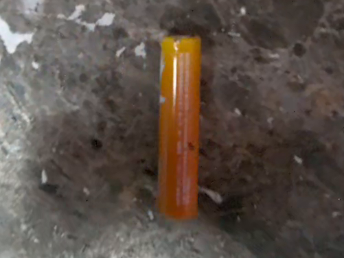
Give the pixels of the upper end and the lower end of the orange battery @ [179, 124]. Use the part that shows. [184, 36] and [175, 219]
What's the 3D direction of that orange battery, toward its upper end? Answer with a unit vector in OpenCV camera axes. [0.06, -0.97, -0.25]
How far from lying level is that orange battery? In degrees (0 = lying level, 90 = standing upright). 2°
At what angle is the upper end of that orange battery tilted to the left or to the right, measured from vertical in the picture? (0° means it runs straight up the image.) 3° right
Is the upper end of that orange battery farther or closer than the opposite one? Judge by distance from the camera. closer
